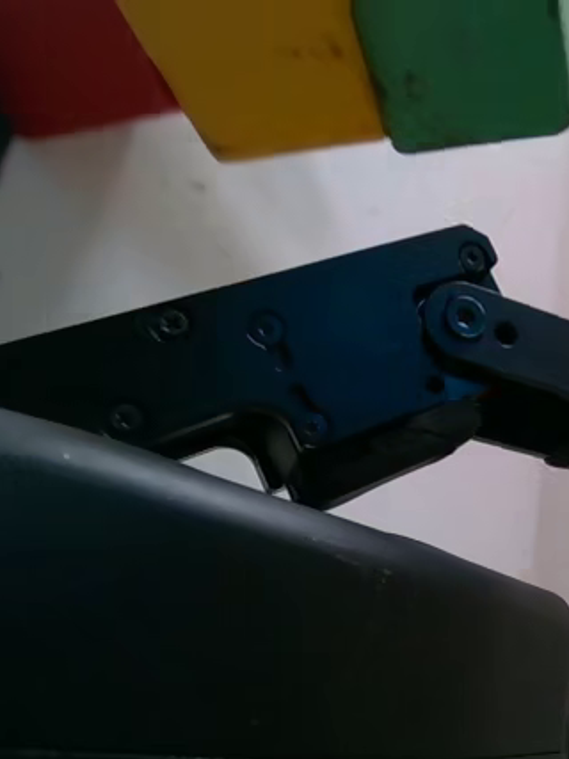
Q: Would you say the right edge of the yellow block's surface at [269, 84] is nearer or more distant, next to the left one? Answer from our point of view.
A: Nearer.
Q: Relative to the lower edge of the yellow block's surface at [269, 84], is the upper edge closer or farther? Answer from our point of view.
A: Closer.
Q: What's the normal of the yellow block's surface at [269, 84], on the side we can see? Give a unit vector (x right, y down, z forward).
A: x=-0.31, y=0.76, z=-0.57
